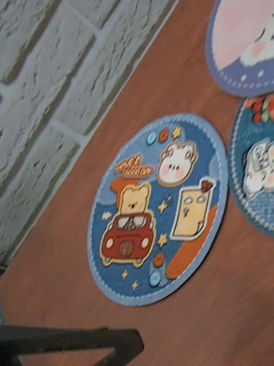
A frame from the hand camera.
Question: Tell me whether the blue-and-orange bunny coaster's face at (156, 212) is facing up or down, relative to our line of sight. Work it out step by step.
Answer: Normal (right, down, forward): (-0.75, -0.40, -0.53)
Result: Up

